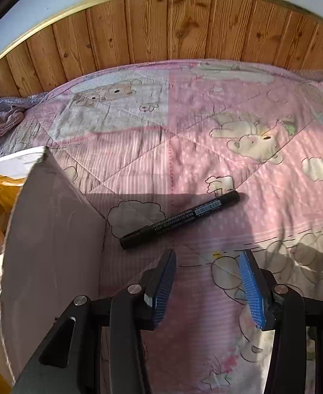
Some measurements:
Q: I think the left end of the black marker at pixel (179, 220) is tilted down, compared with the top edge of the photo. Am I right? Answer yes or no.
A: yes
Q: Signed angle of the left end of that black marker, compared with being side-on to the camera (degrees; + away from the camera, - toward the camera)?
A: -6
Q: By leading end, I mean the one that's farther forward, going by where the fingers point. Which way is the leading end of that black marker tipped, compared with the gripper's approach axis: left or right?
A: right
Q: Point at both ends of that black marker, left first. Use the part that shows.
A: (120, 245) and (239, 194)
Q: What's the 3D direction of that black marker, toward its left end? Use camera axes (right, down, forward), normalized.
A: (-0.93, 0.37, -0.05)
